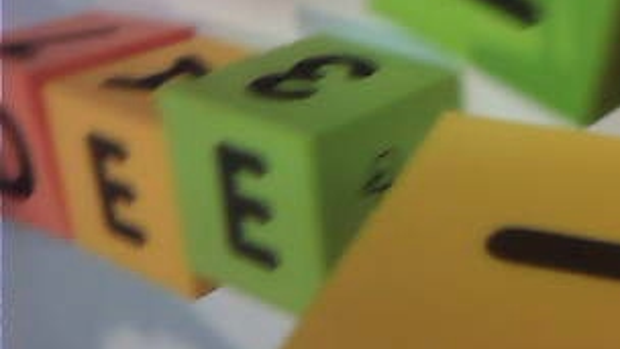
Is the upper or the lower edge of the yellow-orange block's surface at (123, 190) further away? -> lower
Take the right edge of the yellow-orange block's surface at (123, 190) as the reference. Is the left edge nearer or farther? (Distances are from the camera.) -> farther
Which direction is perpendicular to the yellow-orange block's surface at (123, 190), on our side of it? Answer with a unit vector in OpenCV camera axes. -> x=-0.72, y=0.38, z=-0.58
